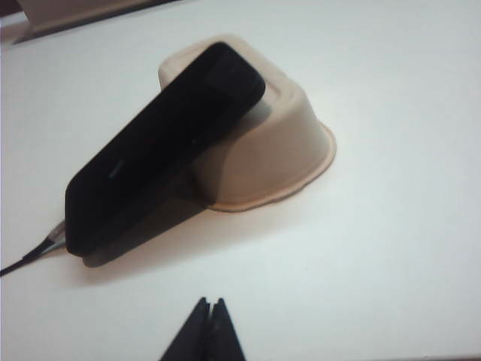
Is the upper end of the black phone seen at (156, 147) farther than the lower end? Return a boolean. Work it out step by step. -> Ends: upper (244, 57); lower (60, 244)
Axis, lower to upper (right, down, forward): (0.72, -0.68, -0.15)
Result: false
